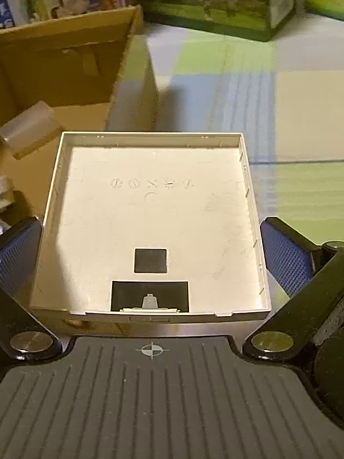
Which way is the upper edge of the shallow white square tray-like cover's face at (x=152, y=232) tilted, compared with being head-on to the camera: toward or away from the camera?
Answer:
away from the camera
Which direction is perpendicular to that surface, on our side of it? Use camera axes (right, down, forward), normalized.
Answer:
[0.03, -0.55, -0.84]
